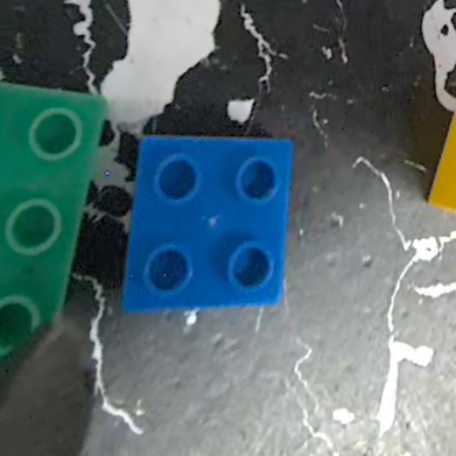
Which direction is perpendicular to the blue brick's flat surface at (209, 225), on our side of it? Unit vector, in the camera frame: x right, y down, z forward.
x=0.08, y=0.10, z=-0.99

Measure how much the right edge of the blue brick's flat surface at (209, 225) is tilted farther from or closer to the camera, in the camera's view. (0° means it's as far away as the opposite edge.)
4° farther from the camera.

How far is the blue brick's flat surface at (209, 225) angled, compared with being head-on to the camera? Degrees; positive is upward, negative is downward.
-5

